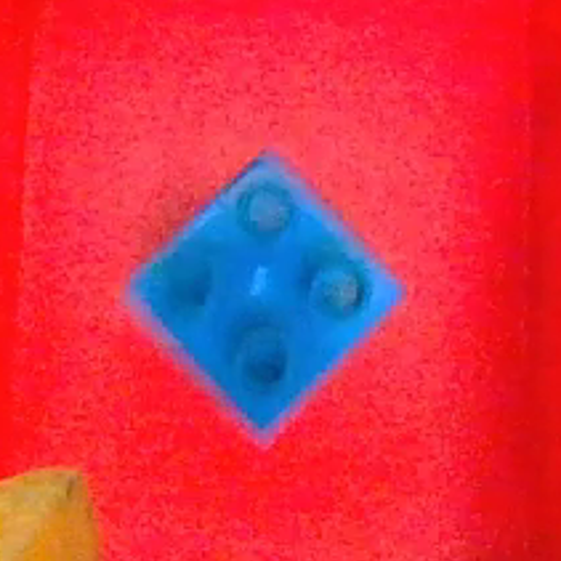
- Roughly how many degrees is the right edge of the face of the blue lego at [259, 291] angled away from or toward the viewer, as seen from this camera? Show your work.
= Normal (right, down, forward): (-0.02, -0.02, -1.00)
Result: toward by 3 deg
